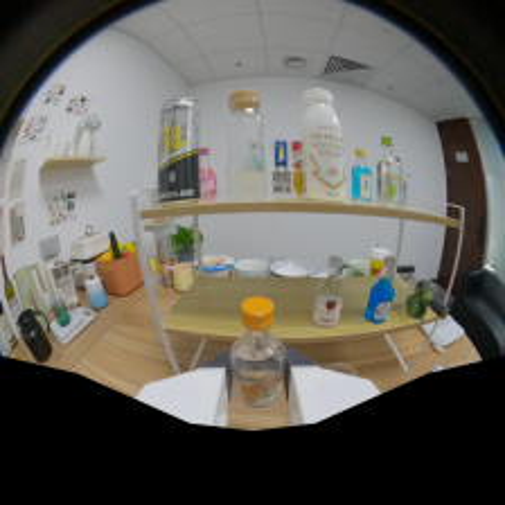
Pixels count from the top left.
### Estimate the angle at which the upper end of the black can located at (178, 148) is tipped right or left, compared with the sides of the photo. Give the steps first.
Ends: upper (180, 98); lower (179, 199)
Result: right by 1 deg

